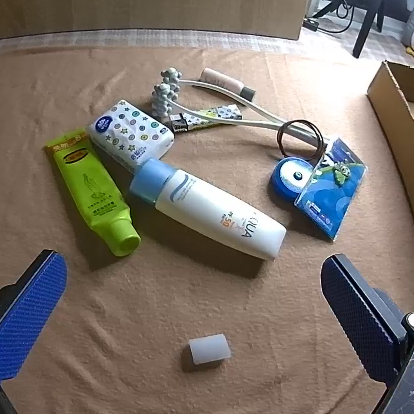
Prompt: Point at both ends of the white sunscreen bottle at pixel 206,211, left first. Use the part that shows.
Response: 134,170 and 280,250

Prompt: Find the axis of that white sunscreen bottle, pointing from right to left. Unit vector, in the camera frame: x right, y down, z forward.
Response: (-0.87, -0.48, 0.08)

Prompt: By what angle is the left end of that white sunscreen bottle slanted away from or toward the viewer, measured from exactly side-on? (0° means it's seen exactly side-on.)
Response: Away from the viewer by 4°

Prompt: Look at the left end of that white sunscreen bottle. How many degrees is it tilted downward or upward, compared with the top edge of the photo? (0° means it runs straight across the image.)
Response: Upward by 29°

